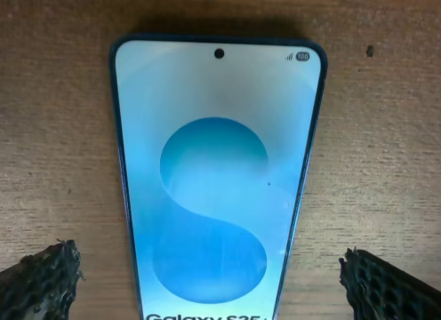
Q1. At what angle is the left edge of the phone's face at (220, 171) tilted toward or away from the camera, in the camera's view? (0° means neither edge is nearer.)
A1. 3° toward

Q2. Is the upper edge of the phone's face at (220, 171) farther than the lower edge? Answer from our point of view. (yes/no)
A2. No

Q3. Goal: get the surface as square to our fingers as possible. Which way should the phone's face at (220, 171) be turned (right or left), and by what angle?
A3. Turn it 2° left

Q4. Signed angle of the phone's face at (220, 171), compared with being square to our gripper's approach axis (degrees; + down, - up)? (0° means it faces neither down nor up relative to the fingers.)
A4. 1

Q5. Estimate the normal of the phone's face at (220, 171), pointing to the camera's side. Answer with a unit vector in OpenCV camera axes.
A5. (0.04, 0.45, -0.89)

